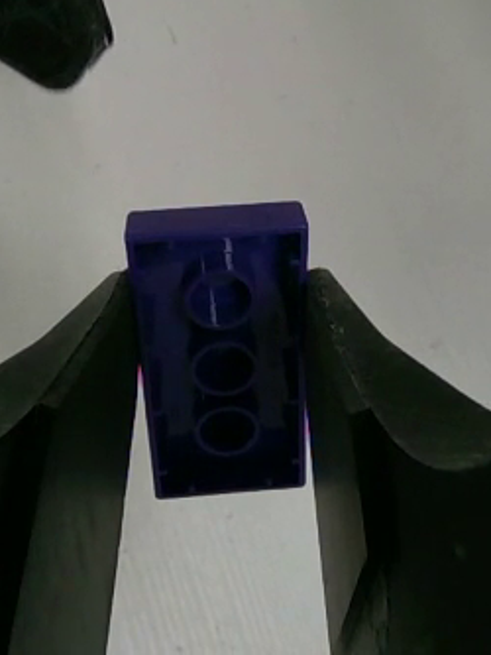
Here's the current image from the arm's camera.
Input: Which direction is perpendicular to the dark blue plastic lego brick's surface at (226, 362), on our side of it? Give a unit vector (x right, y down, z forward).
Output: [0.07, 0.61, -0.79]
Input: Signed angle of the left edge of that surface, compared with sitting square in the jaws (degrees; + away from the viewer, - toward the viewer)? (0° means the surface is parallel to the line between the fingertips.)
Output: -4
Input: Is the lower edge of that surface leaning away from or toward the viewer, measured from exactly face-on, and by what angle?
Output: away by 40°
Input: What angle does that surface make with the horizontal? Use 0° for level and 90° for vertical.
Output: 45°
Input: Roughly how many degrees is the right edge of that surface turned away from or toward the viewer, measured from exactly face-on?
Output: away by 3°
